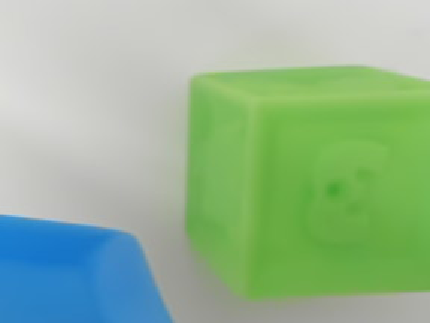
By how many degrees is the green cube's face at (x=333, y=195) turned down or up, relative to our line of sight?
Down by 16°
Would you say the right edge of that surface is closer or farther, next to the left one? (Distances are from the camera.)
Farther
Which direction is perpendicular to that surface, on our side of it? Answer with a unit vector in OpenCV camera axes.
[0.29, 0.21, -0.93]
